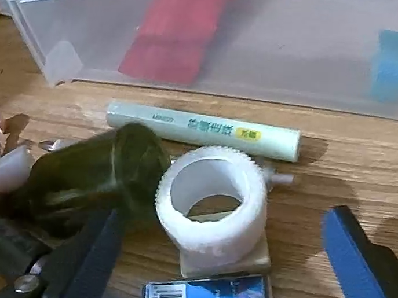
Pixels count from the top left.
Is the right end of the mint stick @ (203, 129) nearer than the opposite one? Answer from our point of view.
Yes
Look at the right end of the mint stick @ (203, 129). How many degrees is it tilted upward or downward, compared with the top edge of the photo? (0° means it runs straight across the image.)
Down by 12 degrees
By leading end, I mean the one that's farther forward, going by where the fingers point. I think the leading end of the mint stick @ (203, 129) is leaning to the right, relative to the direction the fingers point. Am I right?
No
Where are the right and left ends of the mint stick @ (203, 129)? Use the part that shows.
(300, 150) and (106, 108)
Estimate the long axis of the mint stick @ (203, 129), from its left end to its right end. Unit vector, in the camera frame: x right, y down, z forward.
x=0.90, y=0.22, z=-0.39
